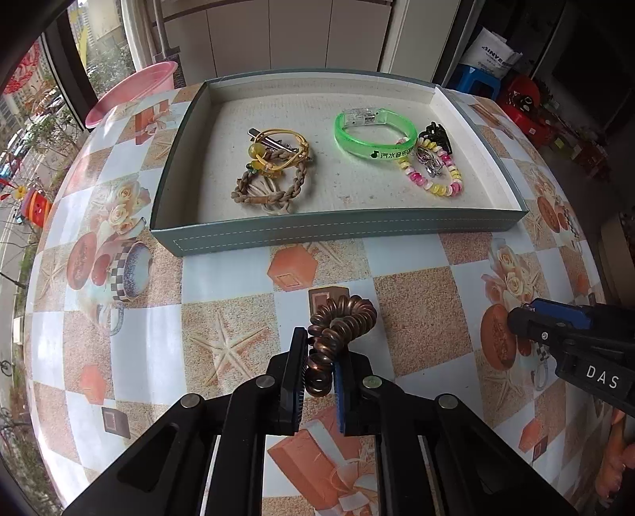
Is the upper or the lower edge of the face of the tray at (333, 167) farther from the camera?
The upper edge

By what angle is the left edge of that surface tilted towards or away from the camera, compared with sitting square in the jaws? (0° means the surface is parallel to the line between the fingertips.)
3° towards the camera

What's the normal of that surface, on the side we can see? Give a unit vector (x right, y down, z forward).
(0.06, -0.41, -0.91)

